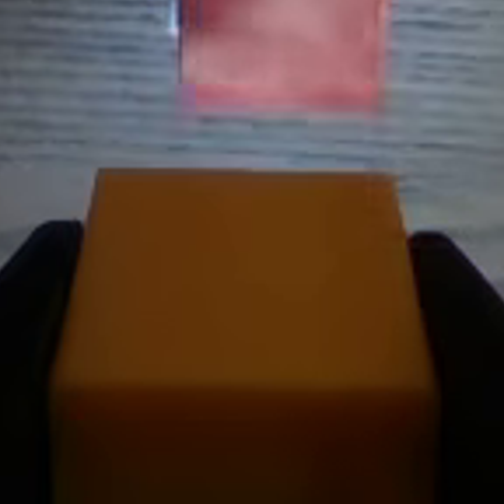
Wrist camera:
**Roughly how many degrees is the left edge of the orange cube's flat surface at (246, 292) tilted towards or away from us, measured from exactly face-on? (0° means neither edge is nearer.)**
1 deg towards

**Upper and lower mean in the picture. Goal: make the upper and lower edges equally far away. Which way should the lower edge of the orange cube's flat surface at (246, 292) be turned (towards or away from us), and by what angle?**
turn it 47 deg away from us

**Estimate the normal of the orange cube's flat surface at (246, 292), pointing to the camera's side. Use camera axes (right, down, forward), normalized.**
x=0.02, y=-0.75, z=-0.66

